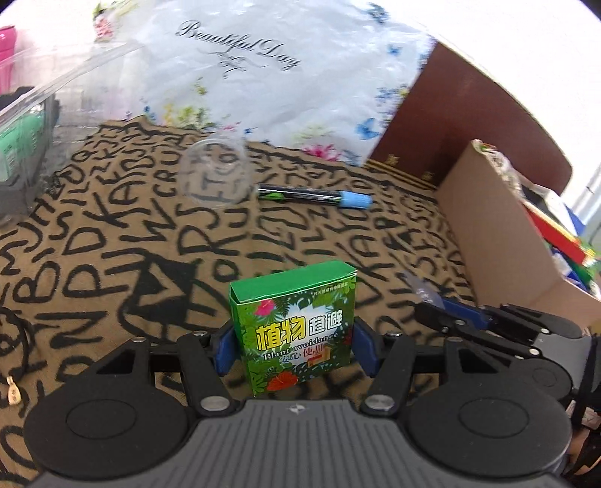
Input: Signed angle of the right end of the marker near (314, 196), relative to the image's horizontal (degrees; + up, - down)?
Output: -5
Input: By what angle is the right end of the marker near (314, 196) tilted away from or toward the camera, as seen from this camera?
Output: 26° away
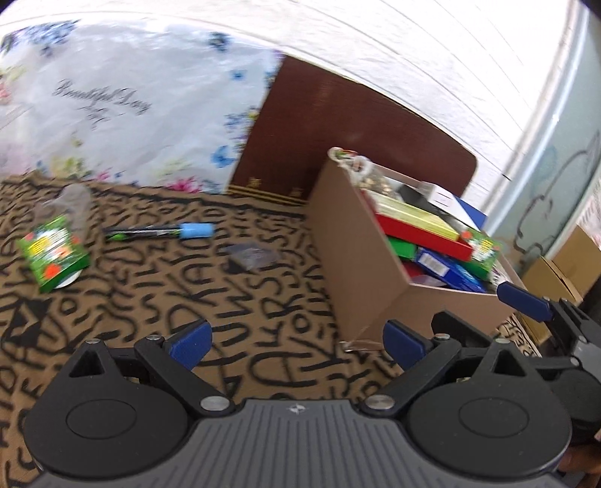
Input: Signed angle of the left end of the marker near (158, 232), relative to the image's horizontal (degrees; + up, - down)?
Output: -3
